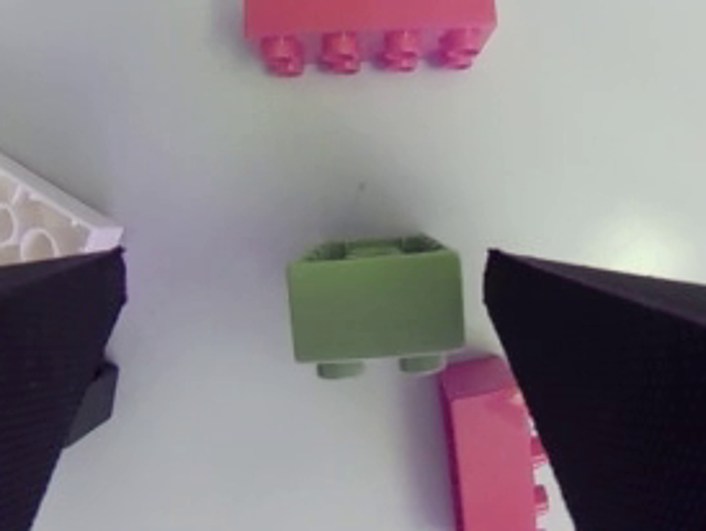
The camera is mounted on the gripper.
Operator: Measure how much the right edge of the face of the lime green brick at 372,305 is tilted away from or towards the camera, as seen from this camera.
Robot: 0 degrees
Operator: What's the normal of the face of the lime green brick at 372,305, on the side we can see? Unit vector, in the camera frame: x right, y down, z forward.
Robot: [-0.03, 0.07, -1.00]
